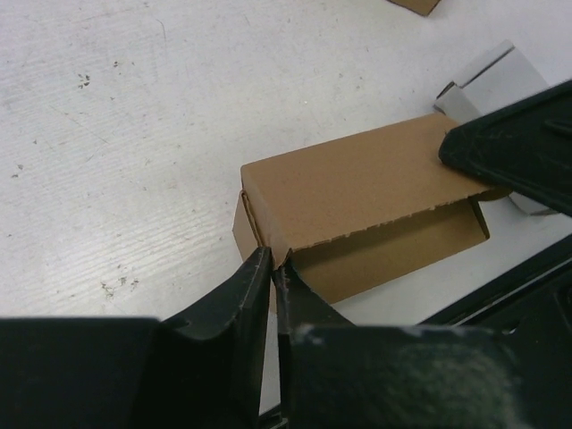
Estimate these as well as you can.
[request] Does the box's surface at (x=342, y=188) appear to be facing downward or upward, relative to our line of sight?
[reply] Up
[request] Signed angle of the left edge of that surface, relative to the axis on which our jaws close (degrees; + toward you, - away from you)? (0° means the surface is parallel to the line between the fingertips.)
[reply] -3
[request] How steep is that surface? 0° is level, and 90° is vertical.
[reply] 36°
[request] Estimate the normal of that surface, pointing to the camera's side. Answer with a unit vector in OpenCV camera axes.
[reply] x=-0.05, y=-0.71, z=-0.70
